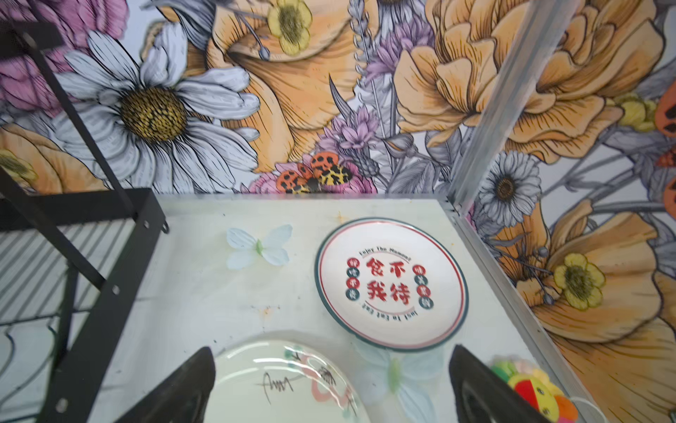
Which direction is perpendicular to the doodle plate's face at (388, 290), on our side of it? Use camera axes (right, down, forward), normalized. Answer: (0.06, -0.75, -0.65)
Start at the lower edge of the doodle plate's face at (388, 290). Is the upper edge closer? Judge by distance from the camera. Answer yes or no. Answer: No
